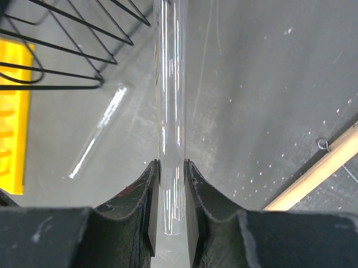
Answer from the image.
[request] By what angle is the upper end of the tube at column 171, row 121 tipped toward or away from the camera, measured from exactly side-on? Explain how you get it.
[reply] Ends: upper column 168, row 0; lower column 175, row 235
Axis, lower to upper (right, down, forward): (-0.01, -0.93, -0.37)
Result: 24 degrees toward the camera
